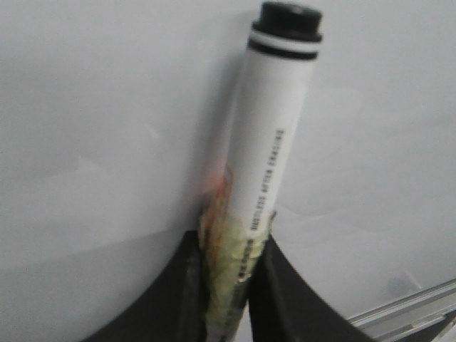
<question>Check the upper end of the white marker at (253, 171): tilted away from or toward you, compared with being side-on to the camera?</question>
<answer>toward me</answer>
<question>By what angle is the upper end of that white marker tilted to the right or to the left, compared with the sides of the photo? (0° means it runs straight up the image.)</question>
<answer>to the right by 15°</answer>
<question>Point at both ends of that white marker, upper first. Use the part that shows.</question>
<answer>(296, 5) and (208, 341)</answer>
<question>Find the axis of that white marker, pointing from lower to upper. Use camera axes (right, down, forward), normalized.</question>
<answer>[0.20, -0.88, -0.44]</answer>
